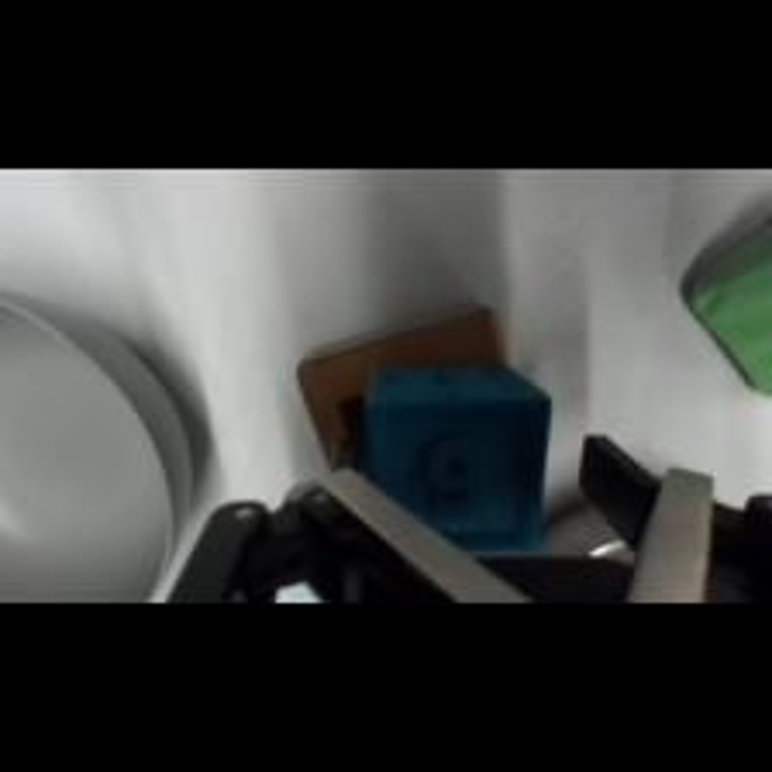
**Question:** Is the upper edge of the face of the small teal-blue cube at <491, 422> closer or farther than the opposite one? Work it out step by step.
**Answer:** Normal (right, down, forward): x=0.01, y=0.24, z=-0.97
Result: closer

